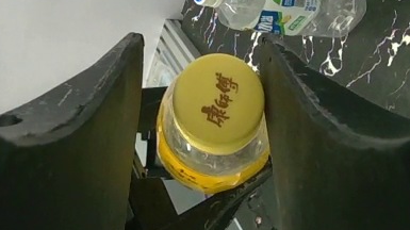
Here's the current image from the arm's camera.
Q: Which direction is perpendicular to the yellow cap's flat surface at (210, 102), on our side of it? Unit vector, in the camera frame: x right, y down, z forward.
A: (-0.03, 0.05, -1.00)
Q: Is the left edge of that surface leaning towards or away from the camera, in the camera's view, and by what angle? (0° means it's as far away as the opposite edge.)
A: away by 1°
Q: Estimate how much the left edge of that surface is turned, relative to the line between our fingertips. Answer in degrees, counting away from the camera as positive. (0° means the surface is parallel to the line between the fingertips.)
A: 1
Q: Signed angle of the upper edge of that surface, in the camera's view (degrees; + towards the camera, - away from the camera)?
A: 2
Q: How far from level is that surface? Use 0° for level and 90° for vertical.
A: 57°
